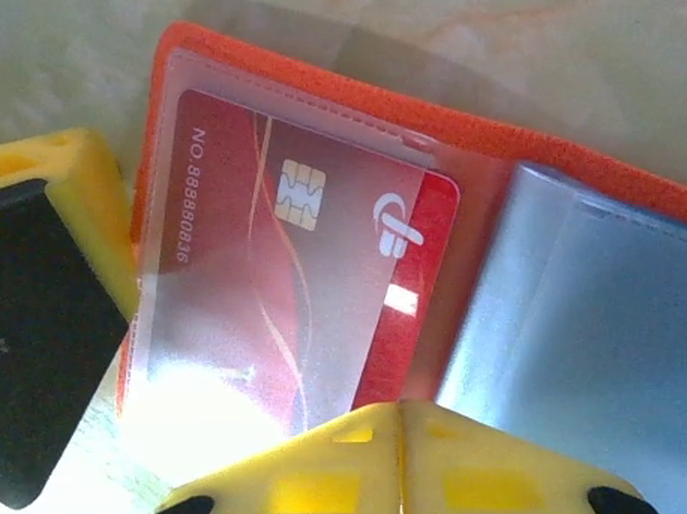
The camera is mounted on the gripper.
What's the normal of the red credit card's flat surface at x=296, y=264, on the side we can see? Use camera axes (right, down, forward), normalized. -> [-0.42, 0.32, -0.85]
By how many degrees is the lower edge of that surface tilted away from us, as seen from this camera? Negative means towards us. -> 22
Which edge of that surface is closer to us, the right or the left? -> right
